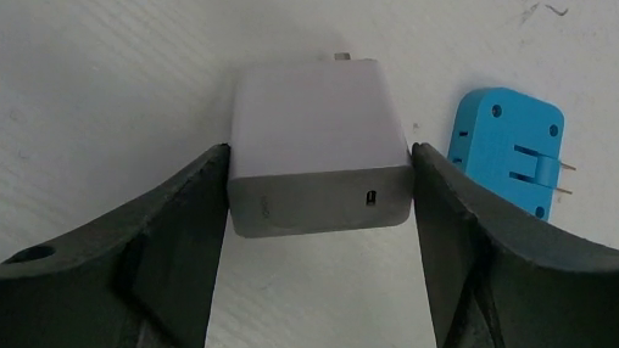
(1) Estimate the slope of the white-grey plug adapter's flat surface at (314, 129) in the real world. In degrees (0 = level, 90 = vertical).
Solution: 50 degrees.
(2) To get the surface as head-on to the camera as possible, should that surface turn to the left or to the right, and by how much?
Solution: Turn it right by 5 degrees.
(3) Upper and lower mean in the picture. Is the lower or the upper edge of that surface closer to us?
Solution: Lower.
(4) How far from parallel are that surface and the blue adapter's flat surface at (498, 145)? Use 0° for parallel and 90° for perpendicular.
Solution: 50 degrees.
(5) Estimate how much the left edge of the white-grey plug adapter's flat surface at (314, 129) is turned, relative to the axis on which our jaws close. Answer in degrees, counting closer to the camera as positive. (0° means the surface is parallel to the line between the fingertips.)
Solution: -2
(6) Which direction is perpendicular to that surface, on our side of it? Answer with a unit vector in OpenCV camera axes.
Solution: (-0.07, -0.64, -0.77)
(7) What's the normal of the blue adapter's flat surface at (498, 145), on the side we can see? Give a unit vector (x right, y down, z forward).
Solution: (0.30, 0.10, -0.95)
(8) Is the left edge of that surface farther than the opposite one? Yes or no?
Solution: No.
